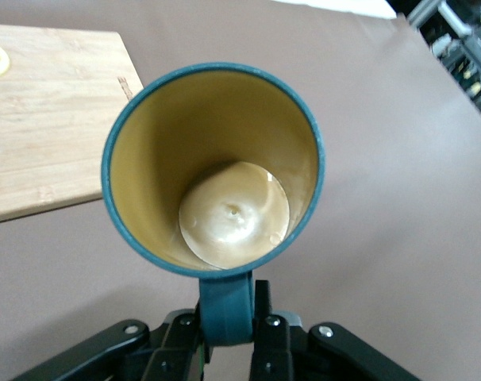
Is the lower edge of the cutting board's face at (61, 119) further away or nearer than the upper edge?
nearer
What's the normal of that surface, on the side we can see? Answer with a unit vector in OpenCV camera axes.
x=0.41, y=-0.45, z=-0.79
